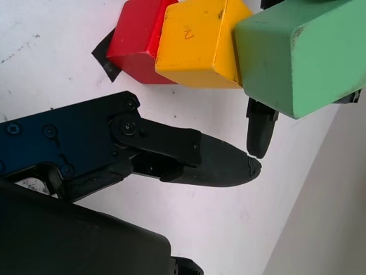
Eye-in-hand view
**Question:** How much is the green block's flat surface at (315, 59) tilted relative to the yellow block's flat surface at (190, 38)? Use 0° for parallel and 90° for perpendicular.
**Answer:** 70 deg.

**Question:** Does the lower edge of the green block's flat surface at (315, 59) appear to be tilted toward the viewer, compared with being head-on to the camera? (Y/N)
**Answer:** N

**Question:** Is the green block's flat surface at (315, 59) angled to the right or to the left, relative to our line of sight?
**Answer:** To the right.

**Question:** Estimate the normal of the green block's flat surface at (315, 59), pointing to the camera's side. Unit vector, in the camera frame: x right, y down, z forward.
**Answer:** [0.44, 0.42, -0.79]

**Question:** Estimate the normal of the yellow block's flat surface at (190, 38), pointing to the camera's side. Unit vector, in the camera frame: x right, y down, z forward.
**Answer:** [-0.55, -0.14, -0.82]

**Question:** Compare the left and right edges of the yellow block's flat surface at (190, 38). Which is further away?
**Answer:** The left edge.

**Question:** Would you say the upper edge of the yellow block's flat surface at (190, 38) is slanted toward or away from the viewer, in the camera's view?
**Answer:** Away from the viewer.

